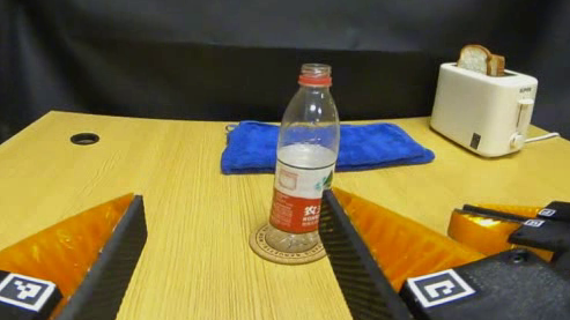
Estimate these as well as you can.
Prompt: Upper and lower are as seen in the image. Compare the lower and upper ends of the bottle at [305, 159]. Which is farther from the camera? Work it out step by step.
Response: Ends: upper [318, 64]; lower [287, 254]
Axis, lower to upper (right, down, forward): (0.11, -0.93, -0.36)
Result: the lower end

